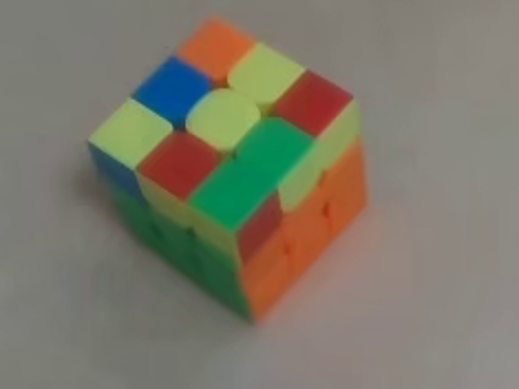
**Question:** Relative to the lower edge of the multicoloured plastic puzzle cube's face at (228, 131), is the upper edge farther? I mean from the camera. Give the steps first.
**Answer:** Normal (right, down, forward): x=-0.12, y=-0.52, z=-0.84
Result: Yes.

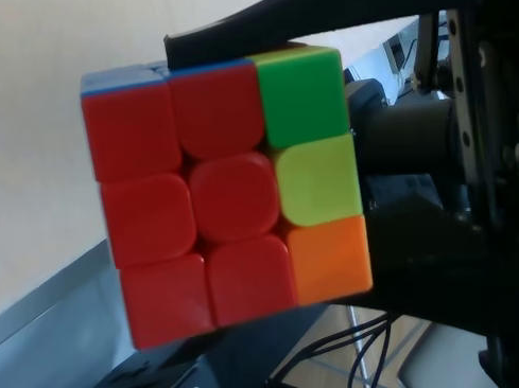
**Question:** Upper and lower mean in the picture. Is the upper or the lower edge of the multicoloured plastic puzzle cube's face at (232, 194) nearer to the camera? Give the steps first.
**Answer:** Normal (right, down, forward): x=0.19, y=0.24, z=-0.95
Result: The upper edge.

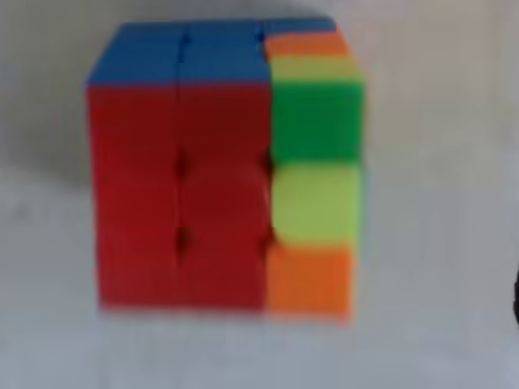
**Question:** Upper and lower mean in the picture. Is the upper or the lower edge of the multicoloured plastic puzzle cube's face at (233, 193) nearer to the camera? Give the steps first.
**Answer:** Normal (right, down, forward): x=0.03, y=0.49, z=-0.87
Result: The upper edge.

